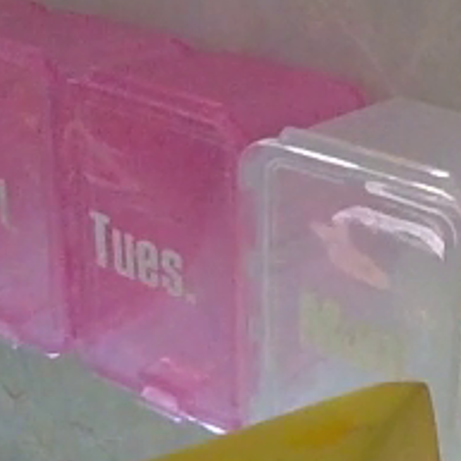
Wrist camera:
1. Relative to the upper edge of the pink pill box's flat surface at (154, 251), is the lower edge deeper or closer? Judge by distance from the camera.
Deeper.
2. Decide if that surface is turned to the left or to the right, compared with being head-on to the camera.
Left.
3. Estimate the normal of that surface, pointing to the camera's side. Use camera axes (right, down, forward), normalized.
x=-0.70, y=0.30, z=-0.65
